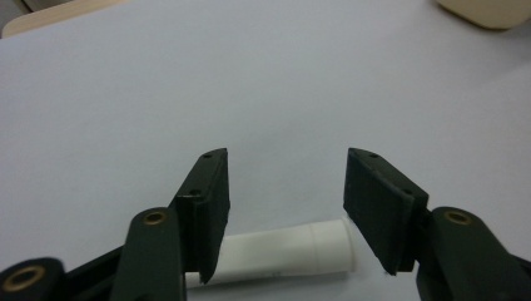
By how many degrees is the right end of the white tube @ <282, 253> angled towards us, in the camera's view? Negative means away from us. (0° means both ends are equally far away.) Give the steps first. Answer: Ends: right <357, 243>; left <207, 264>
Axis, left to right (right, down, forward): [0.99, -0.16, -0.06]
Result: 3
